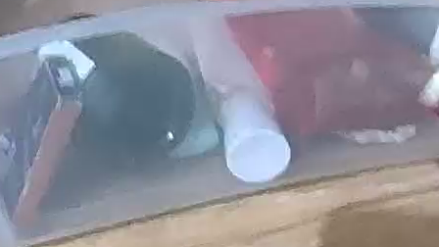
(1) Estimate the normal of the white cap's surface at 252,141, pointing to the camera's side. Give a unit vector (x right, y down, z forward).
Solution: x=0.34, y=0.60, z=-0.72
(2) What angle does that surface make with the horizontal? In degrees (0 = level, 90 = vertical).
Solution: 86°.
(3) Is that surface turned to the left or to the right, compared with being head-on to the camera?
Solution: Right.
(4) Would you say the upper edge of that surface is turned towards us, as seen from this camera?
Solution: Yes.
